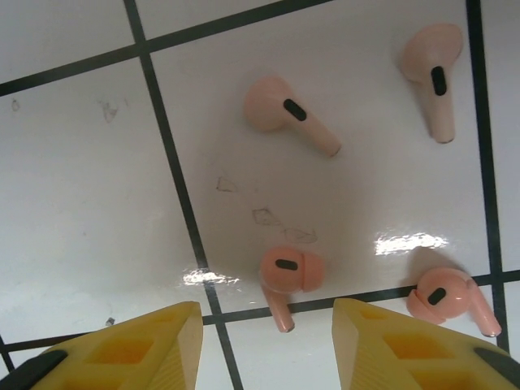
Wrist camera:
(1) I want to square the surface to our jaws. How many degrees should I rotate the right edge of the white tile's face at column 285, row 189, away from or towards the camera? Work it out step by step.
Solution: Normal (right, down, forward): (-0.11, 0.22, -0.97)
Line between the fingertips: (1.00, -0.02, -0.01)
Result: Turn it away from the camera by 6 deg
